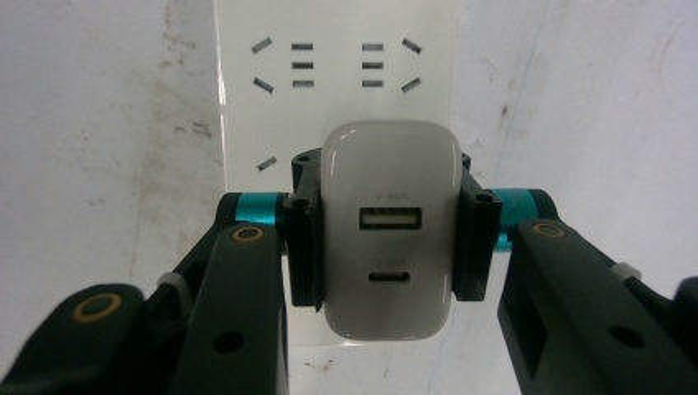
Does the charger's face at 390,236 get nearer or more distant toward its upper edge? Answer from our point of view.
Nearer
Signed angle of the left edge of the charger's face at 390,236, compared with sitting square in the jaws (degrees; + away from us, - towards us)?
1
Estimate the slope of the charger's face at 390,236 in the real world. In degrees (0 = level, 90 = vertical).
5°
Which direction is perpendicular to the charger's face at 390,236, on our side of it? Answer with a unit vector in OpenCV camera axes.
(-0.02, 0.21, -0.98)
